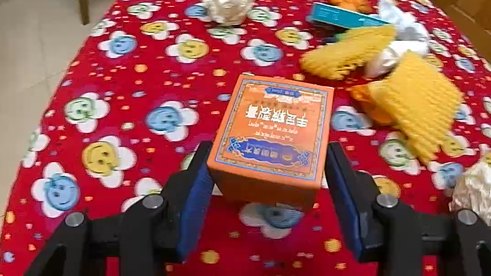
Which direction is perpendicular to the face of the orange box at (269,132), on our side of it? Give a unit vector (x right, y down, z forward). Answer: x=-0.07, y=-0.46, z=-0.88
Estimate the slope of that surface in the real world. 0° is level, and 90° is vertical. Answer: 11 deg
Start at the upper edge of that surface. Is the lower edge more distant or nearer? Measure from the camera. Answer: Nearer
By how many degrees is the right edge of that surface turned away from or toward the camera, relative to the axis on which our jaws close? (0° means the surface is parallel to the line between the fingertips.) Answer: 0 deg
